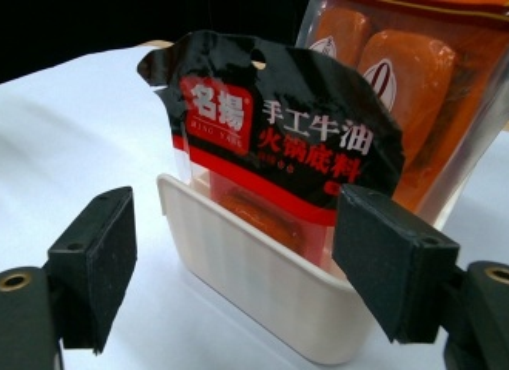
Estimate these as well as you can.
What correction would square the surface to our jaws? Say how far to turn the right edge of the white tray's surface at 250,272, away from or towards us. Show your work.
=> Normal (right, down, forward): (-0.62, 0.55, -0.56)
Line between the fingertips: (0.99, 0.01, 0.14)
Result: Turn it away from us by 44 degrees
